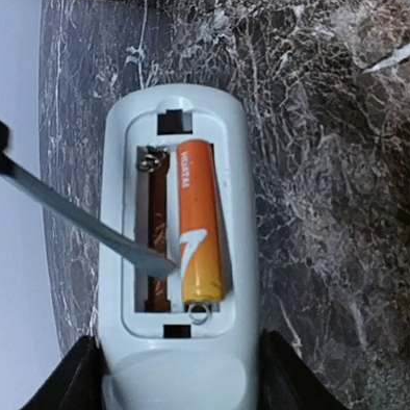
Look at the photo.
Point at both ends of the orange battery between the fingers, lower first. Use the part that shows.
<204, 302> and <193, 140>
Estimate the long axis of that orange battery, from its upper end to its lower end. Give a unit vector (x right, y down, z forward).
[0.08, 0.95, -0.30]
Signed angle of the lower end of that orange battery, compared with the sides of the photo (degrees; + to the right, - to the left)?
4
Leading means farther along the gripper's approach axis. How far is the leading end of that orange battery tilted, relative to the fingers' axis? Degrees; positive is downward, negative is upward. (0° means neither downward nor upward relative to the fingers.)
-41
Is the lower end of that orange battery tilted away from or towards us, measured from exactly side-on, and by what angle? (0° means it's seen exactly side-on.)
Towards us by 16°.
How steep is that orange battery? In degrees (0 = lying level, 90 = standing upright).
10°.
